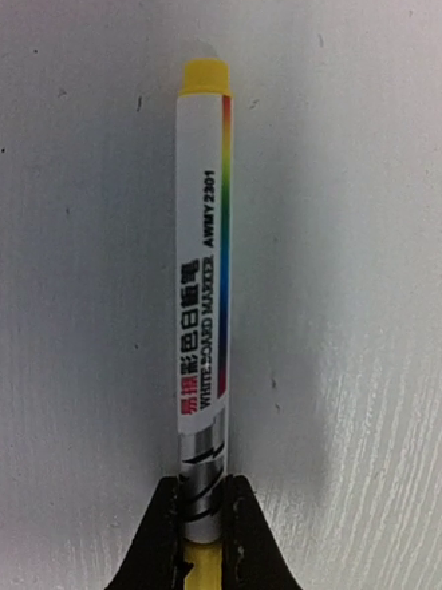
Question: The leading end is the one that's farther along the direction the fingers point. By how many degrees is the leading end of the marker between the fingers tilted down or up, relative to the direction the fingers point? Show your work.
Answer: Ends: upper (204, 59); lower (203, 543)
Axis, lower to upper (right, down, forward): x=0.01, y=-0.98, z=-0.20
Fingers: x=-0.02, y=-0.50, z=0.87
Result: 72° up

